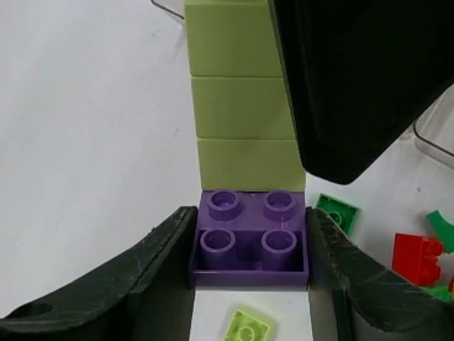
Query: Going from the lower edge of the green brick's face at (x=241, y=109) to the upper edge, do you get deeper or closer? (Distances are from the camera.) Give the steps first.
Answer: Normal (right, down, forward): [-0.11, 0.60, -0.79]
Result: closer
